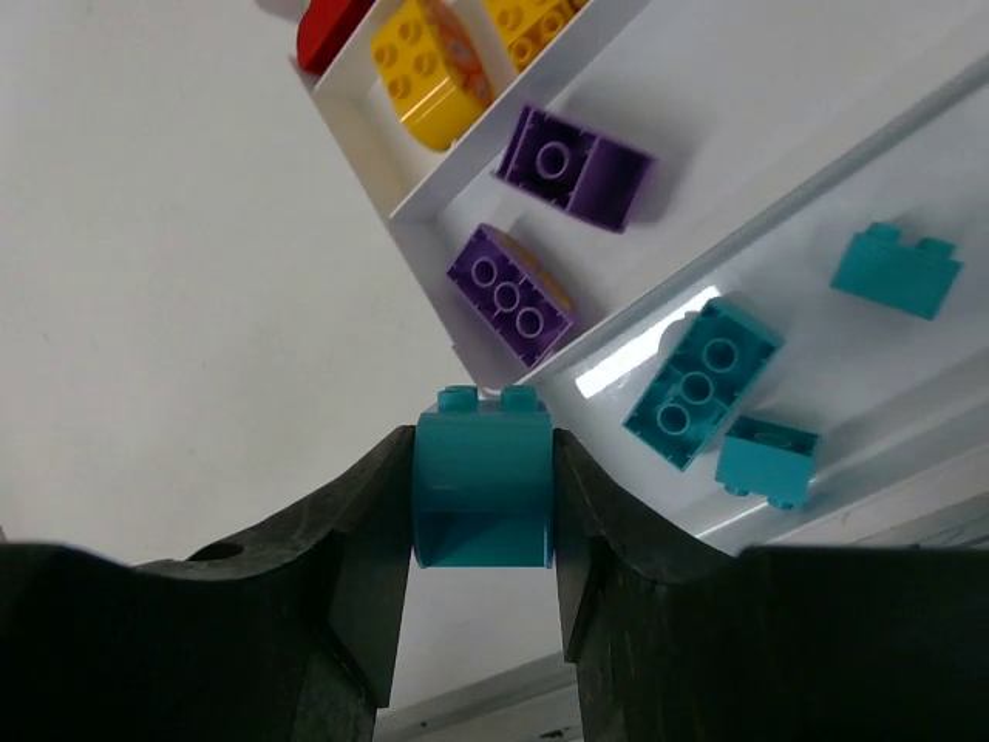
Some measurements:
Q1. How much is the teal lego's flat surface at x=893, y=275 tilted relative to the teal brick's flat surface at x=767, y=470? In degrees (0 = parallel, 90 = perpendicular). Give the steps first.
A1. Normal (right, down, forward): x=-0.55, y=0.13, z=-0.83
Other normal: x=-0.54, y=0.08, z=-0.84
Result: 3°

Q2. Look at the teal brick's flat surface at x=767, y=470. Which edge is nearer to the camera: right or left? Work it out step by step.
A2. Normal (right, down, forward): x=-0.54, y=0.08, z=-0.84
Result: The right edge

